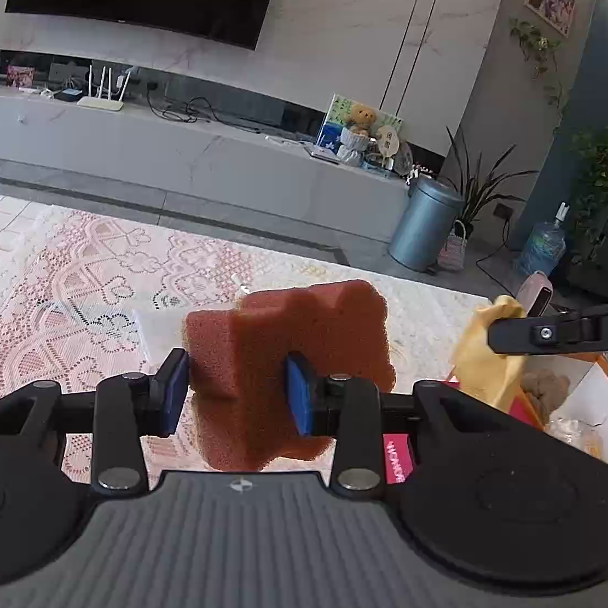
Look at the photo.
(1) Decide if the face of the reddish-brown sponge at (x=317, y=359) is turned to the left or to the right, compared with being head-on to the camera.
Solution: to the right
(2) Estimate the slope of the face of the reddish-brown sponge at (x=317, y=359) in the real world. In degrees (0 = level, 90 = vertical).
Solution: 51 degrees
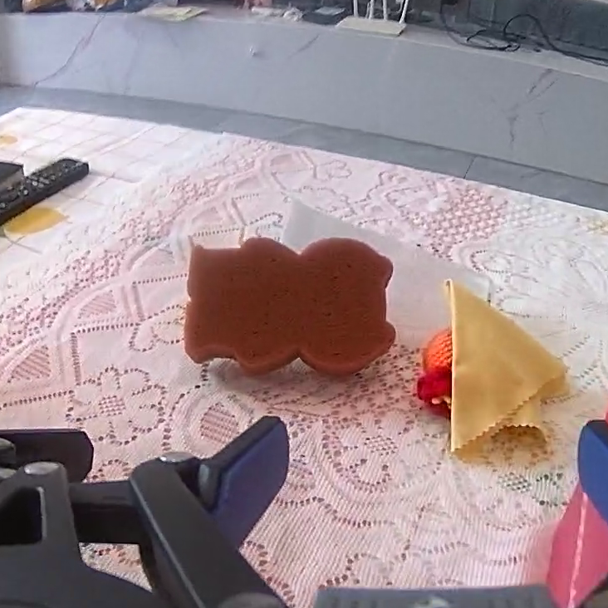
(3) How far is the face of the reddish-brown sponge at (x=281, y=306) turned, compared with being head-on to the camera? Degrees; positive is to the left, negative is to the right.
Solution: 2
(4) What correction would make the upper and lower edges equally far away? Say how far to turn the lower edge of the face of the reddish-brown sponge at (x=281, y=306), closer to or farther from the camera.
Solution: turn it 6 degrees farther from the camera
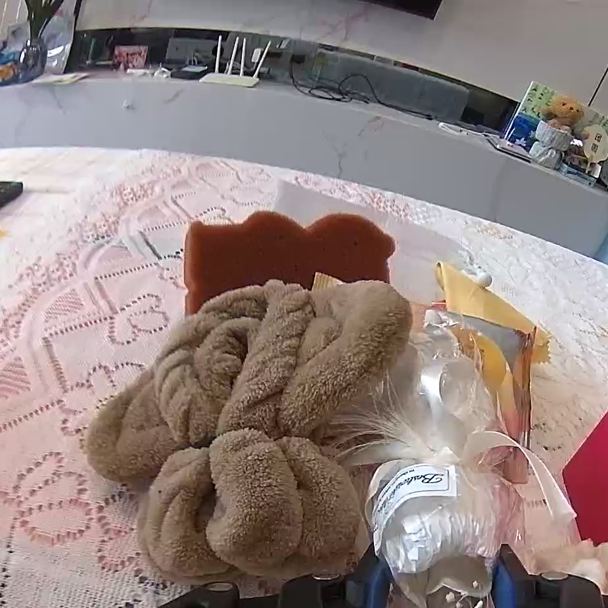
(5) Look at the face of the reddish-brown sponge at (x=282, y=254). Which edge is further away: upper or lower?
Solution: the upper edge
